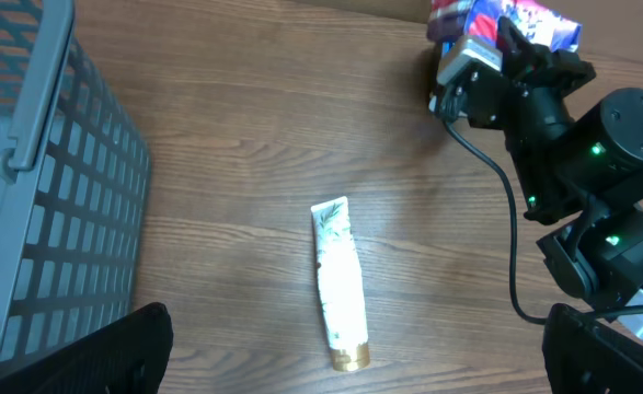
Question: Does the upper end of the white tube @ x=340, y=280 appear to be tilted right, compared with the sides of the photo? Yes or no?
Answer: no

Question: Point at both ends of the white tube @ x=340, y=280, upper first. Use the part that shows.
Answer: x=327, y=199 and x=354, y=370

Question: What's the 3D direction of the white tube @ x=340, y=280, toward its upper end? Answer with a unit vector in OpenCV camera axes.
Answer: x=-0.15, y=-0.97, z=0.17

